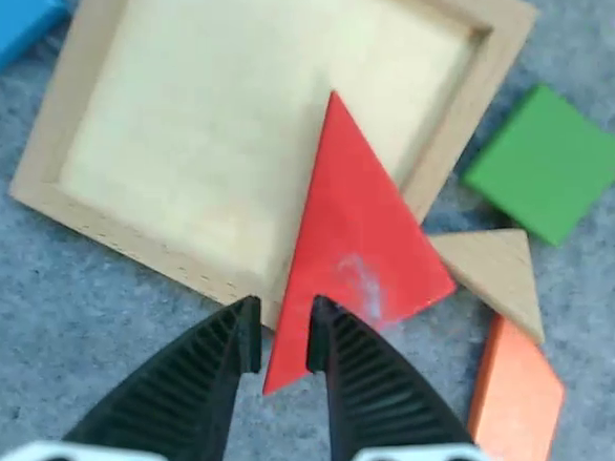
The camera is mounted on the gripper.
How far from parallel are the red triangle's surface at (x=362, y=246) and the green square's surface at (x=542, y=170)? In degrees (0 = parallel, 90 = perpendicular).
4 degrees

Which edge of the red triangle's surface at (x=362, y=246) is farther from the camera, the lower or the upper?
the lower edge

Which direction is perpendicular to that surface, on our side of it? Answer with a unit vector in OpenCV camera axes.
(-0.04, 0.25, -0.97)

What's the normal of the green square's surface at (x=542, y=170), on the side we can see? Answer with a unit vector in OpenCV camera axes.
(-0.04, 0.19, -0.98)

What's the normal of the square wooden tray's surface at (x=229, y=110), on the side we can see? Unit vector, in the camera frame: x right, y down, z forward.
(-0.01, 0.17, -0.98)

